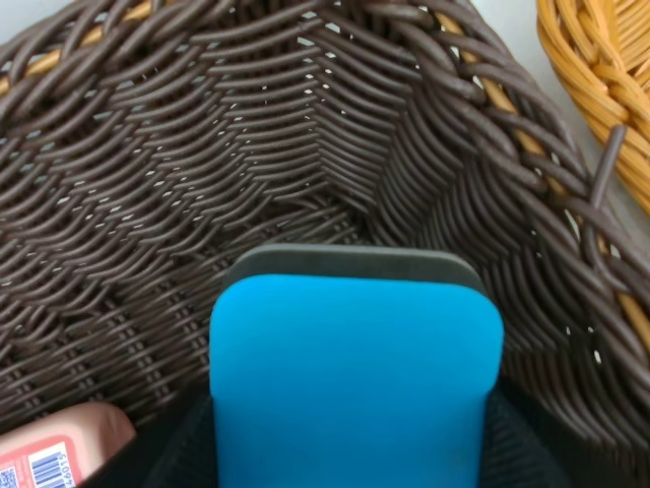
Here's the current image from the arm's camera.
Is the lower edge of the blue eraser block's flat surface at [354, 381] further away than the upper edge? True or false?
true
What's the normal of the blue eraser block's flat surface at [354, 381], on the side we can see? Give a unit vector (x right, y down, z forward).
x=-0.01, y=0.31, z=-0.95
